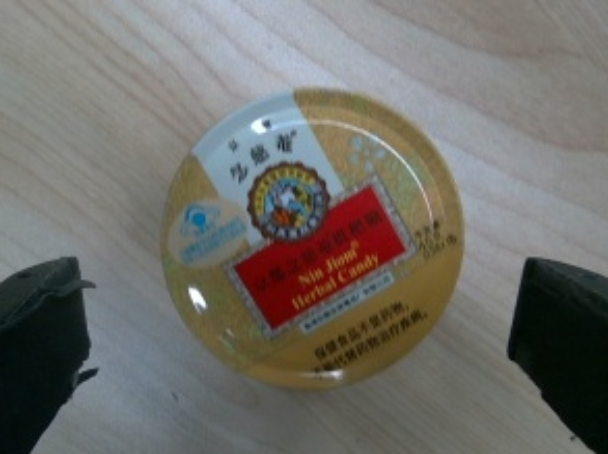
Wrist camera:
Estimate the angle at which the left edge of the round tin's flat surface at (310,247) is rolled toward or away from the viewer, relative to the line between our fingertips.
Toward by 2 degrees.
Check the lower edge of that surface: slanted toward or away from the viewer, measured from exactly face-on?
Away.
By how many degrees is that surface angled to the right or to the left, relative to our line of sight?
Right by 9 degrees.
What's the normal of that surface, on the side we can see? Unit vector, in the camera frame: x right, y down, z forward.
(0.14, 0.12, -0.98)
